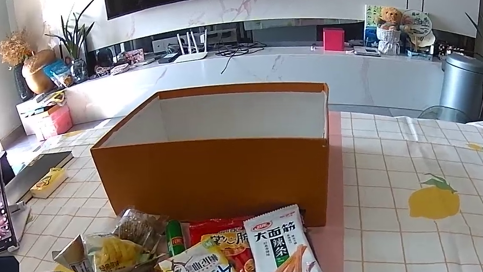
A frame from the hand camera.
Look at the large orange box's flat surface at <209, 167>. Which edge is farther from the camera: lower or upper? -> lower
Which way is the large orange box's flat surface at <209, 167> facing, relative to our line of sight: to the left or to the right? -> left
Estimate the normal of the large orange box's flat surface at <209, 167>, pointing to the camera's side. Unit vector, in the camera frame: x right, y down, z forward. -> [-0.22, 0.43, -0.88]
